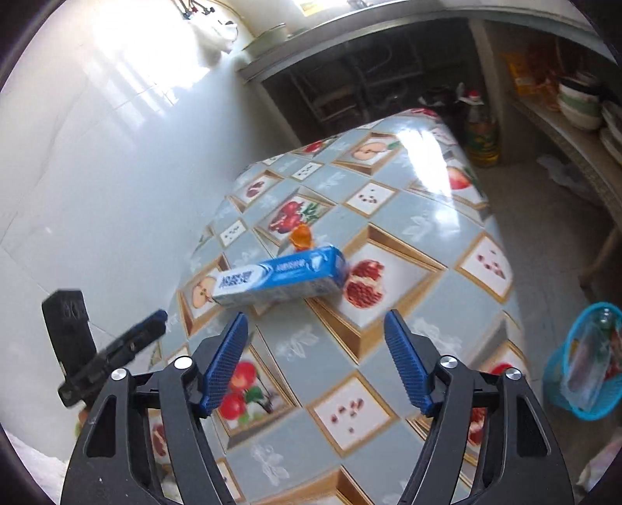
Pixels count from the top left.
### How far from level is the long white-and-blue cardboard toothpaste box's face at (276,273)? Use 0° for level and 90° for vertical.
0 degrees

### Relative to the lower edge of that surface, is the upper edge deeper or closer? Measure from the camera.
Deeper

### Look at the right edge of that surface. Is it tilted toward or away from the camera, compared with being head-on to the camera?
Toward

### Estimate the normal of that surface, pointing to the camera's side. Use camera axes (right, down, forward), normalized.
[-0.48, -0.57, -0.67]

